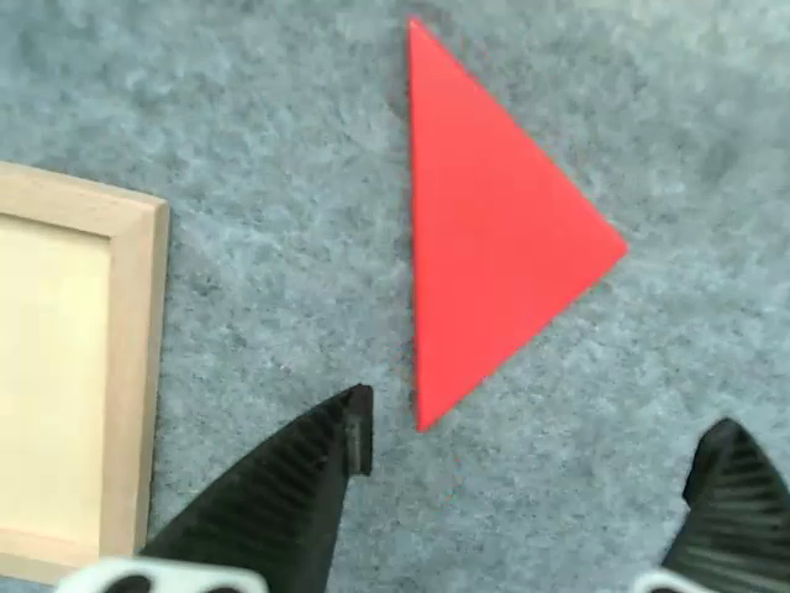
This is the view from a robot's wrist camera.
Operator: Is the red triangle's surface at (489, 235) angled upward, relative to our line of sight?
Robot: No.
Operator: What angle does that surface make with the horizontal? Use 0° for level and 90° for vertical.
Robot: 2°.
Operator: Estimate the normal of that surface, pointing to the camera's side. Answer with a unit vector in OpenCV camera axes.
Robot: [0.00, 0.31, -0.95]
